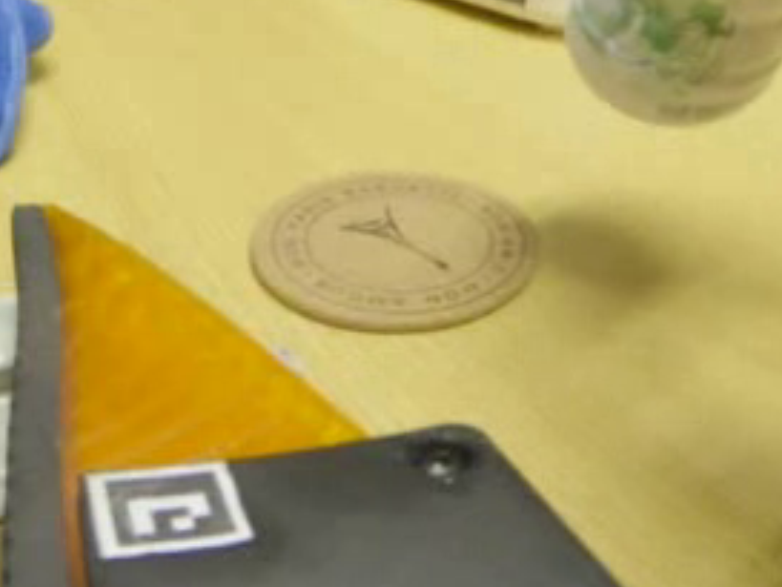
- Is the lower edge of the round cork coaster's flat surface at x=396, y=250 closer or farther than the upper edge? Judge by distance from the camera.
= Closer
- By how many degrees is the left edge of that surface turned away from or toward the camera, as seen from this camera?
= Toward the camera by 9°
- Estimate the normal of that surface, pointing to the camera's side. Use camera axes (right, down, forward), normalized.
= [0.11, -0.73, -0.68]
